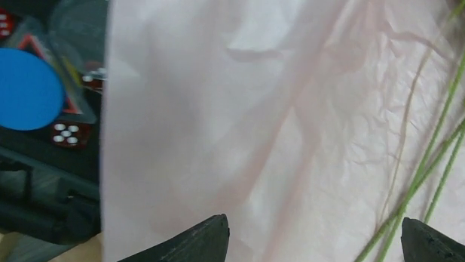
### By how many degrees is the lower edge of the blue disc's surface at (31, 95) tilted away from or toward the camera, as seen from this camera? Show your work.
Normal (right, down, forward): (0.02, 0.09, -1.00)
Result: 2 deg away from the camera

